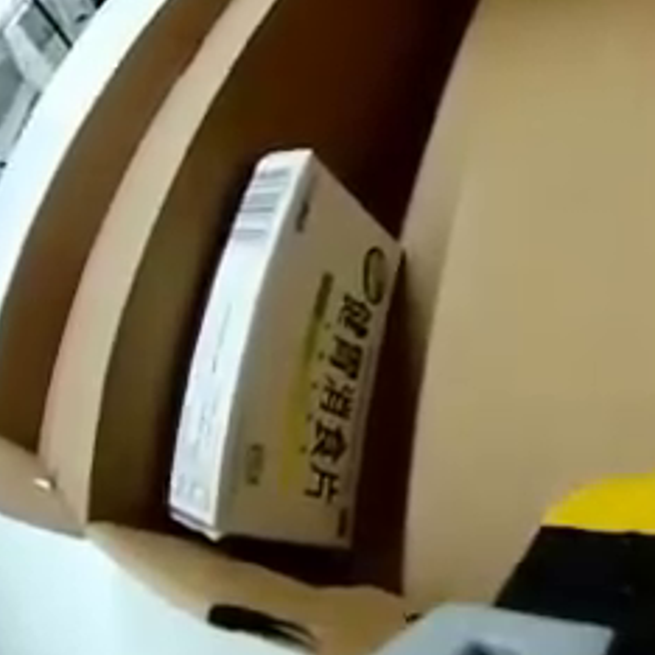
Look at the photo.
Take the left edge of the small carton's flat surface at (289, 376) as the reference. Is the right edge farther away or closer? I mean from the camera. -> farther away
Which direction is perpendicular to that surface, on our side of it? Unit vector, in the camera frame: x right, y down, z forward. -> [0.76, 0.03, -0.65]
